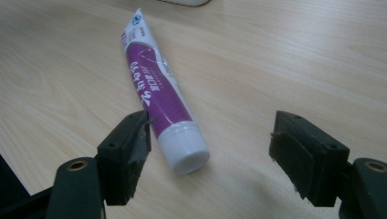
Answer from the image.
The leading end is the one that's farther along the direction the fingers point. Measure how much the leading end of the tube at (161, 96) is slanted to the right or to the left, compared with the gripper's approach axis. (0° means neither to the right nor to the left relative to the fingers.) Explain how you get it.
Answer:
Ends: upper (125, 13); lower (193, 170)
Axis, lower to upper (right, down, forward): x=-0.39, y=-0.70, z=0.61
Fingers: x=-0.01, y=-0.31, z=0.95
Result: To the left by 26°
